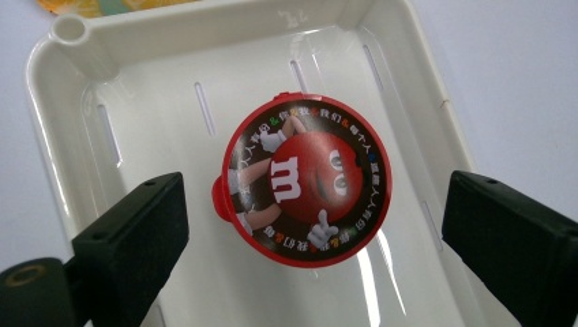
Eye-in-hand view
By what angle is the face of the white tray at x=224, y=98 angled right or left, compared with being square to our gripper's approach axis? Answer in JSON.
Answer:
{"direction": "right", "degrees": 13}
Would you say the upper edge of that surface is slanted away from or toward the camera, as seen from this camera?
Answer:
Away
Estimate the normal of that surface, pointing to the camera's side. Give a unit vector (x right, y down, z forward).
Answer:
[0.20, -0.14, -0.97]
